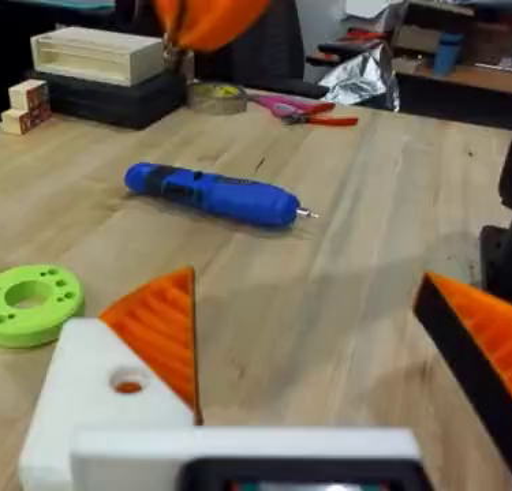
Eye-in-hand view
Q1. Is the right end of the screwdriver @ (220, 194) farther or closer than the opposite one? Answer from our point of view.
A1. closer

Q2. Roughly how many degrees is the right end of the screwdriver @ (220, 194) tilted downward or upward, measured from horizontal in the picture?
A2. 14° down

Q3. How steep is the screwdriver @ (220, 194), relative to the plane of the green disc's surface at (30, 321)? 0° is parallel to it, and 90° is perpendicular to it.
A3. 2°

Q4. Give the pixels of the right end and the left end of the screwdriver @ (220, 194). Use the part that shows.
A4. (316, 218) and (125, 172)

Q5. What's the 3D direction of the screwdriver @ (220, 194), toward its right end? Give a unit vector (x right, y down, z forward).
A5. x=0.93, y=0.26, z=-0.26

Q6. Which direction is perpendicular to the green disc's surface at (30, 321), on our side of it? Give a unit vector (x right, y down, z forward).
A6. x=0.11, y=-0.83, z=-0.55

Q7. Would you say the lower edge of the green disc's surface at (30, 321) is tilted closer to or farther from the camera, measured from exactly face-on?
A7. closer

